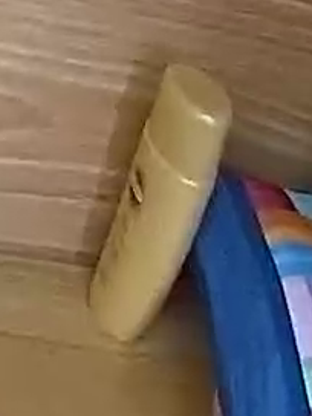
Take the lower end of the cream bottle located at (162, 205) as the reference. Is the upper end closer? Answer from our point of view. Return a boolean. true
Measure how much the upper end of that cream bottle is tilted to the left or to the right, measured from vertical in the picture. right by 20°
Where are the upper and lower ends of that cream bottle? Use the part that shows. (205, 72) and (110, 336)
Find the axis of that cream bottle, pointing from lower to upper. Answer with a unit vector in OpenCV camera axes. (0.31, -0.80, -0.51)
